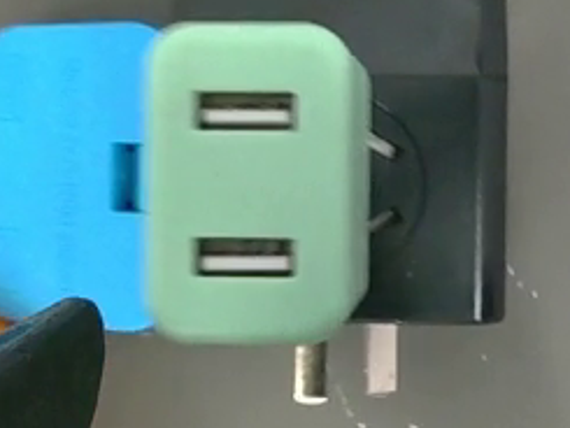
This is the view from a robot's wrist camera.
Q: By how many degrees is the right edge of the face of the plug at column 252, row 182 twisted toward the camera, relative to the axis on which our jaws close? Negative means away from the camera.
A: -2
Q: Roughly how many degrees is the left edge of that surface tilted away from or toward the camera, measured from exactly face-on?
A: 6° away
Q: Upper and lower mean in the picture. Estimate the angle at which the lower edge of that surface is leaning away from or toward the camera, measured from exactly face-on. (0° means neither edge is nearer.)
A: 1° away
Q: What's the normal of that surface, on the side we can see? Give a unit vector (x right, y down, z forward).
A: [-0.07, 0.05, -1.00]
